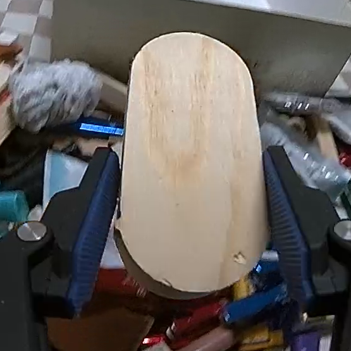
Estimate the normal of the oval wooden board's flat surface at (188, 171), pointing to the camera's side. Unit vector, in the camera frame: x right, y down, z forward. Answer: x=0.15, y=-0.34, z=-0.93
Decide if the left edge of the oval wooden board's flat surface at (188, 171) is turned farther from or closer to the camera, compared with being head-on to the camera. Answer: closer
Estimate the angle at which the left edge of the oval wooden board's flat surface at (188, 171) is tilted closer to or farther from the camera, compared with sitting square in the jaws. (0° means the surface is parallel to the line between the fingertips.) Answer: 9° closer
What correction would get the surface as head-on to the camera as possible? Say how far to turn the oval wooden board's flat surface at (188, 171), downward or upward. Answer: turn it 21° down
